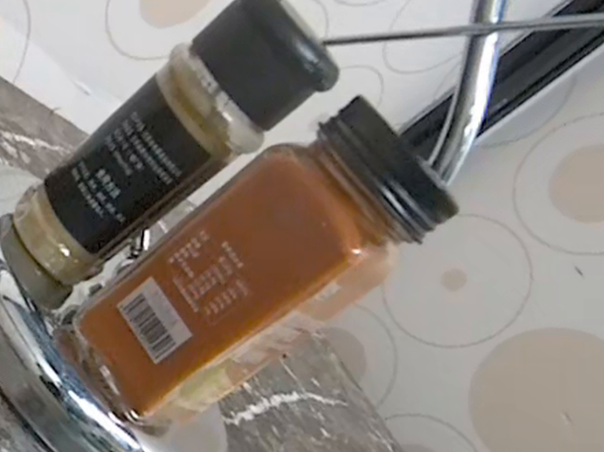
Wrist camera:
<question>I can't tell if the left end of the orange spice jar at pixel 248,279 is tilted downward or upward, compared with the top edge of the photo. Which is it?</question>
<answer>Down</answer>
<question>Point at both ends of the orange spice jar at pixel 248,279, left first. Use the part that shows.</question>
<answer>106,397 and 408,145</answer>
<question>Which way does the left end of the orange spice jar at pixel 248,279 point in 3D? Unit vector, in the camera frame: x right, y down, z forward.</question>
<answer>[-0.75, 0.65, 0.06]</answer>
